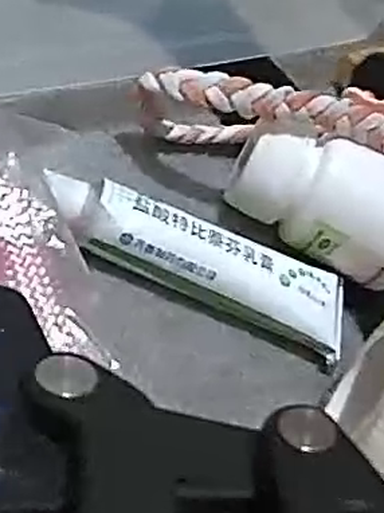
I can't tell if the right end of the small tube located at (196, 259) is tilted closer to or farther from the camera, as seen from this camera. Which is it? Farther from the camera
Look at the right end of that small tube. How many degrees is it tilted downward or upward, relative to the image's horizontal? 25° downward
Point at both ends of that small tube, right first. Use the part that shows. (351, 329) and (39, 186)
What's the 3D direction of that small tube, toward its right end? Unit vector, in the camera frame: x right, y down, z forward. x=0.86, y=0.40, z=0.33
